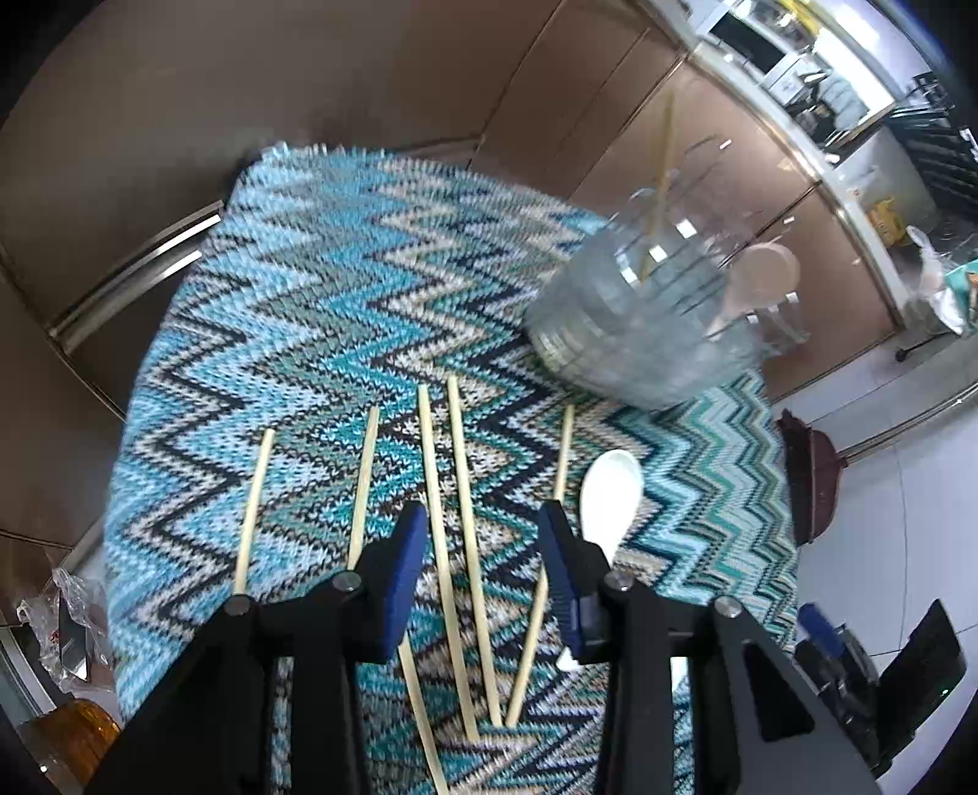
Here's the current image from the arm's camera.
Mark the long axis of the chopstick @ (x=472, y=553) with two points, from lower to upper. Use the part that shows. (x=497, y=727) and (x=451, y=374)
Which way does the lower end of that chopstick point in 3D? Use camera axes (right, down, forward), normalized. (0.13, 0.92, -0.38)
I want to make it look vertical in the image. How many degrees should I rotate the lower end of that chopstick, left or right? Turn it left by 7°.
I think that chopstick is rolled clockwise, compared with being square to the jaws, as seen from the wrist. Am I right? No.
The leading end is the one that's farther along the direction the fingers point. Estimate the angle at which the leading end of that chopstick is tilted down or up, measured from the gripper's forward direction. Up by 54°.
